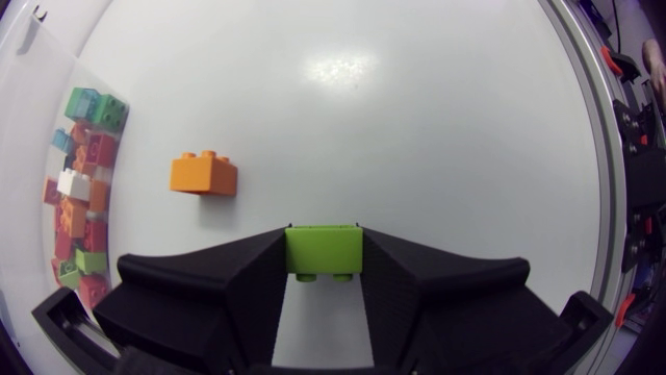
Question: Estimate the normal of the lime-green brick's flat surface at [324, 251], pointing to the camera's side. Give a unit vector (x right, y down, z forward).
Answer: (0.02, -0.05, -1.00)

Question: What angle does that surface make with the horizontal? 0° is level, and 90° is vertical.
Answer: 7 deg

